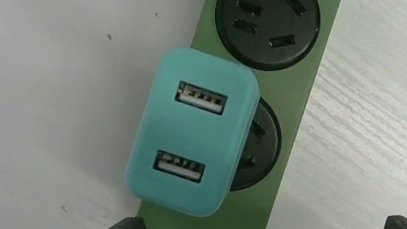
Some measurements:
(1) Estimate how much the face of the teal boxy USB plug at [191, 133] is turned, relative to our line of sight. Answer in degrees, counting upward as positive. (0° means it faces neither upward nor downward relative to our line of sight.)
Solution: 0
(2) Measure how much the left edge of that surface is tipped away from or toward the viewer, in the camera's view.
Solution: 7° away.
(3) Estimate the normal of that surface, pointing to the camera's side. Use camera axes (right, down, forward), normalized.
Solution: [-0.10, -0.04, -0.99]
